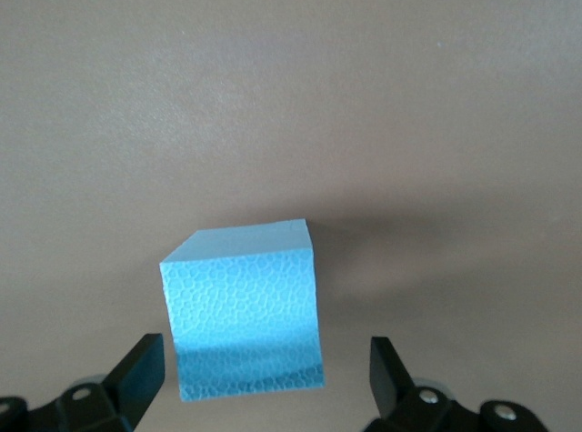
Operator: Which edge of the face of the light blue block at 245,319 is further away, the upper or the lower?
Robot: Lower.
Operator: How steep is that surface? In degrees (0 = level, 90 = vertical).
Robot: 2 deg.
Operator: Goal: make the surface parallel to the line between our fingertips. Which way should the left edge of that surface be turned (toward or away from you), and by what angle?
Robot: Turn it away from me by 1 deg.
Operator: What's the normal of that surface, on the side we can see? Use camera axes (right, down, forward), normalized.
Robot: (0.02, 0.11, -0.99)
